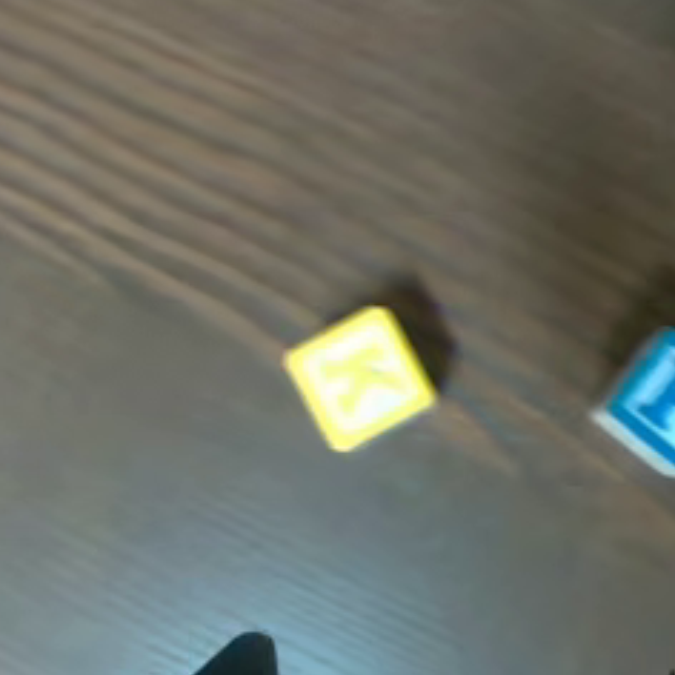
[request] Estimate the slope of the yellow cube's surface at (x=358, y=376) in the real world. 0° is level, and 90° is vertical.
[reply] 0 degrees
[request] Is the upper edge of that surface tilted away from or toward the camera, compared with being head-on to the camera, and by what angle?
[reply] 5 degrees away
